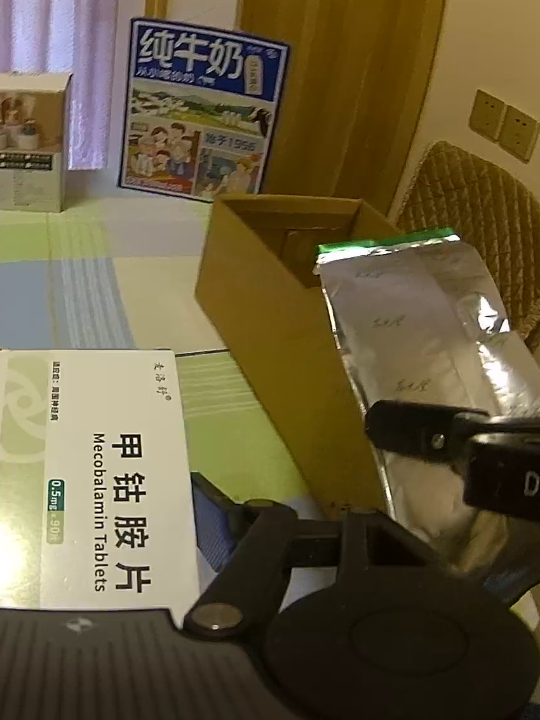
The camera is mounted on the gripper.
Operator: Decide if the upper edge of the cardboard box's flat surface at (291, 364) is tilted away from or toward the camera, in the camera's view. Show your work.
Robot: Normal (right, down, forward): x=-0.84, y=0.16, z=-0.52
Result: Toward.
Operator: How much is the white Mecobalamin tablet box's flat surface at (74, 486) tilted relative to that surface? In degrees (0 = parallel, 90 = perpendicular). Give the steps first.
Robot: Normal (right, down, forward): x=0.33, y=-0.59, z=-0.73
Other normal: x=-0.84, y=0.16, z=-0.52
Result: 89 degrees.
